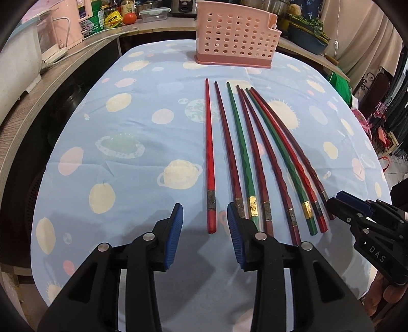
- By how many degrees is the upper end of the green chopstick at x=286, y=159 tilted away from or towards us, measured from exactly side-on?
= 26° away from us
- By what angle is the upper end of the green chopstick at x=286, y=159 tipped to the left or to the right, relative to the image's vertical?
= 25° to the left
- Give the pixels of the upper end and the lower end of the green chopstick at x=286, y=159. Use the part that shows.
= x=246, y=88 and x=314, y=235
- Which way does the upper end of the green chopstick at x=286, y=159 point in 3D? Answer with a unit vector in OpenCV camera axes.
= [-0.20, -0.86, 0.47]
